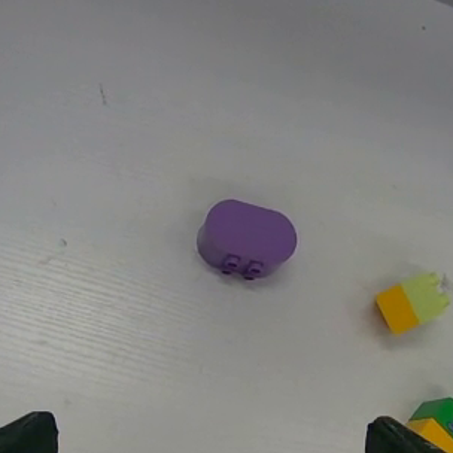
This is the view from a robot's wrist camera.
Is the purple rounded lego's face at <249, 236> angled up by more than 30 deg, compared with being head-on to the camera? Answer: No
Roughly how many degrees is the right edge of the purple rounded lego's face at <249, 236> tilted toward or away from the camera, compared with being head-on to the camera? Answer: Away by 16 deg
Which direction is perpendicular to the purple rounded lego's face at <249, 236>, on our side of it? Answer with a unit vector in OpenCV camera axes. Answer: x=0.22, y=-0.37, z=-0.90
